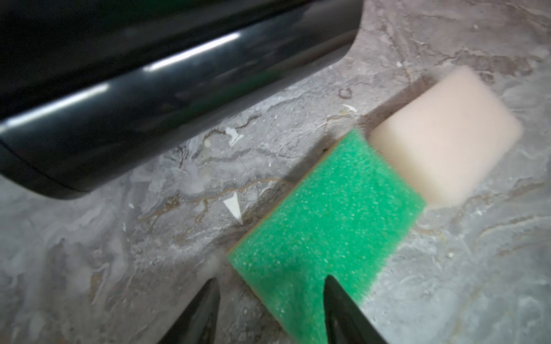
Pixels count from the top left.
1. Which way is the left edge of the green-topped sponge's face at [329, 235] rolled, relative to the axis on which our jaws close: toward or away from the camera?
toward
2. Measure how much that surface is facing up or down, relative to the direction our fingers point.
up by 43°
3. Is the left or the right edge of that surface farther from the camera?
right
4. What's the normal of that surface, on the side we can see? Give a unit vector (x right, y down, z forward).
x=0.18, y=-0.30, z=-0.94
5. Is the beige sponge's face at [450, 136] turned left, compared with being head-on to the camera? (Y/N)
N
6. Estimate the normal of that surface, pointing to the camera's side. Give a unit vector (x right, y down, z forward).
x=0.16, y=-0.30, z=-0.94
